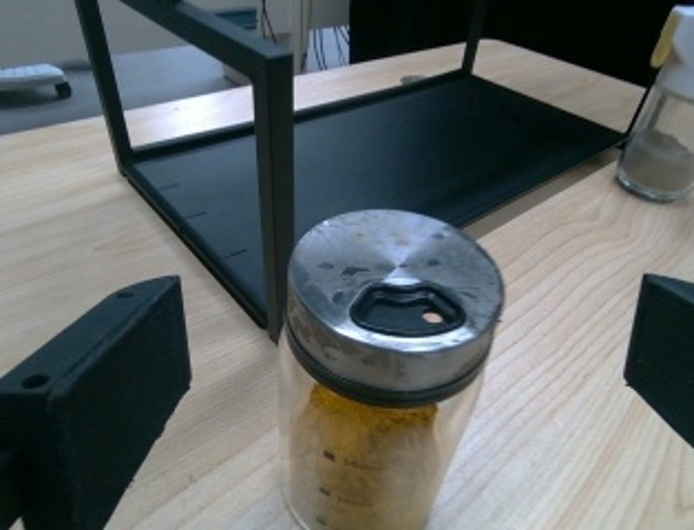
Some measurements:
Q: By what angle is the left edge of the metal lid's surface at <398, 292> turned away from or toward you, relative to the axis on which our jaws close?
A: 4° toward me.
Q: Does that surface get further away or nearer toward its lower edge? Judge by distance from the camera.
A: Nearer.
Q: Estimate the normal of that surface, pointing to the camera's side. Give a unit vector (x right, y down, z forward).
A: [0.05, -0.74, -0.67]
